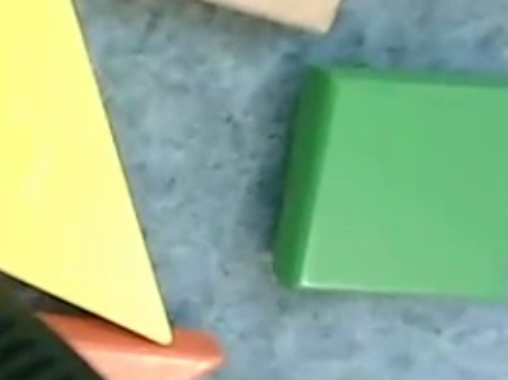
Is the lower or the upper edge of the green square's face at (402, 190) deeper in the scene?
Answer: lower
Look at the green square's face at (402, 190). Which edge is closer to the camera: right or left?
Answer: left
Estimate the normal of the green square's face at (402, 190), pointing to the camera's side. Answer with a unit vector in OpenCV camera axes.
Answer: x=0.34, y=0.35, z=-0.87
